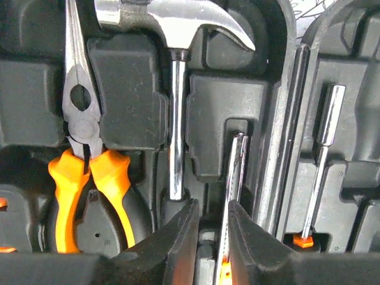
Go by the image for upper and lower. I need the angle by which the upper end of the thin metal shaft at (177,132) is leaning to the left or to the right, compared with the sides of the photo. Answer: right by 1°
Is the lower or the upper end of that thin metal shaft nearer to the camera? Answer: upper
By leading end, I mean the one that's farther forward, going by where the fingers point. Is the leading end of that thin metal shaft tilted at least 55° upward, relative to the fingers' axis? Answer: yes
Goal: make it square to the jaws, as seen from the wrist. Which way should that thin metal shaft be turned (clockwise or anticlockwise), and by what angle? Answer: turn it anticlockwise by 5°
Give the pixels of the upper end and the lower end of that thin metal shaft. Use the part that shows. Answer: (178,60) and (176,200)
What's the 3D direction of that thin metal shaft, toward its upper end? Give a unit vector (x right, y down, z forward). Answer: x=0.04, y=-0.94, z=-0.35
